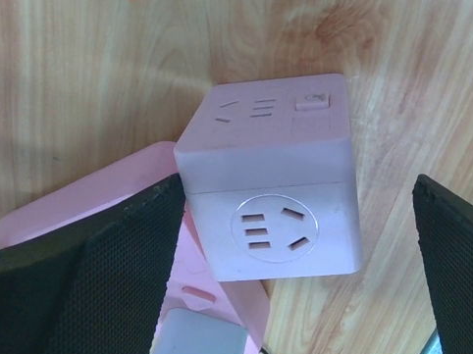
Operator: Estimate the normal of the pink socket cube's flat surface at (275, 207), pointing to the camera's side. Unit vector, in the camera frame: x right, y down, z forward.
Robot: (-0.22, 0.52, -0.82)
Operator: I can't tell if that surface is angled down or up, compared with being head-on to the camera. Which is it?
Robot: down
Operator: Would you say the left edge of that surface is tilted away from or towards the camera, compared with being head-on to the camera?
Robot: away from the camera
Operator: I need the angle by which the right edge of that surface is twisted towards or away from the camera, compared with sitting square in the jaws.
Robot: towards the camera by 3 degrees
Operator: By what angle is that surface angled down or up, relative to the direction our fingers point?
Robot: up by 24 degrees
